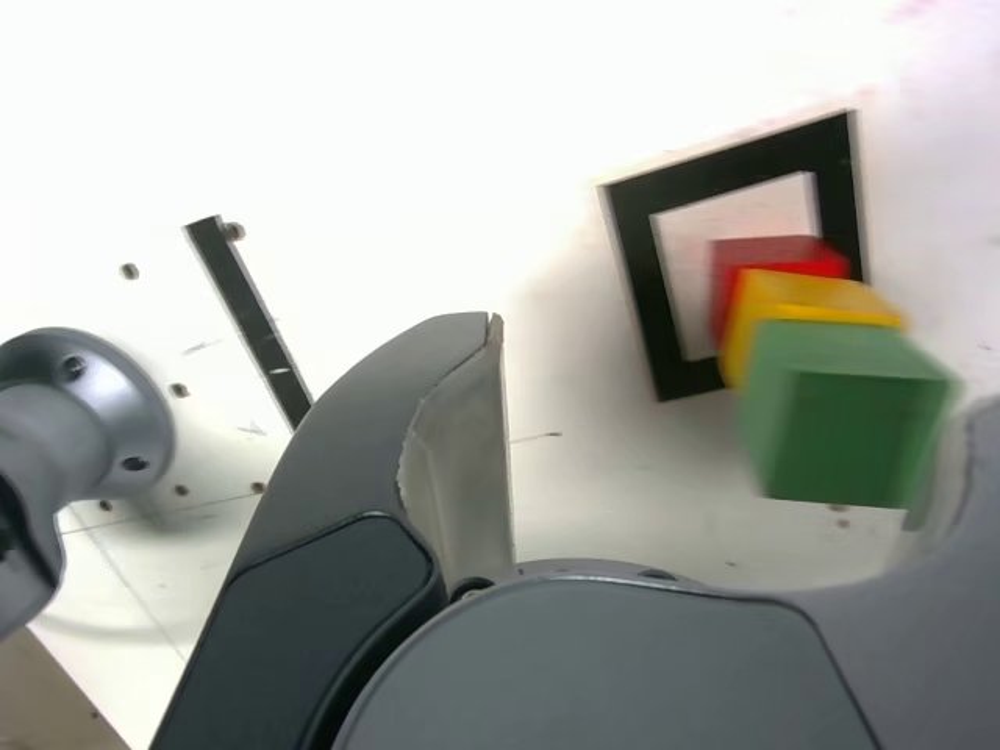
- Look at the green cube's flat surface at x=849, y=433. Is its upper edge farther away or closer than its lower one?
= Closer.
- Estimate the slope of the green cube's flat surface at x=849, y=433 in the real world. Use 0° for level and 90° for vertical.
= 4 degrees.
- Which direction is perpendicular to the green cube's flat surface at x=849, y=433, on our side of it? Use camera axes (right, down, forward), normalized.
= x=-0.19, y=0.40, z=-0.90
